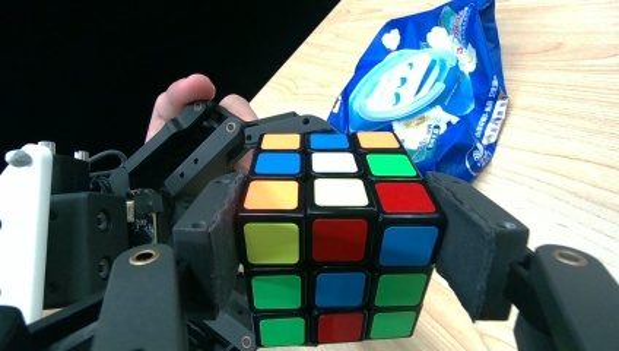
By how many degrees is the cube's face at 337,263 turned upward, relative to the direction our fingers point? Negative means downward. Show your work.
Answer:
Normal (right, down, forward): (0.07, 0.43, -0.90)
Fingers: (-0.01, -0.31, 0.95)
Result: -8
